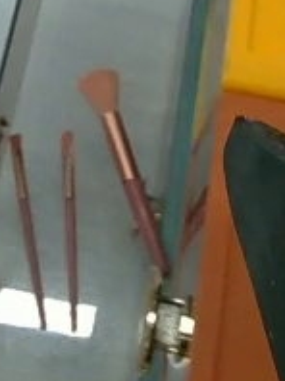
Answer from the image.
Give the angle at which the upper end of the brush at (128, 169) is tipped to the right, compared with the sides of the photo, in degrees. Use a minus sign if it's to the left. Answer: -18
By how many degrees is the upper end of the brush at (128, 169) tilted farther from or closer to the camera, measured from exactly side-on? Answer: 8 degrees farther.
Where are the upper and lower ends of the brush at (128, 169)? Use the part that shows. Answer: (94, 70) and (163, 274)
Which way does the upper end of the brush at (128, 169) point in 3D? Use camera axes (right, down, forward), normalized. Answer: [-0.31, -0.95, 0.10]
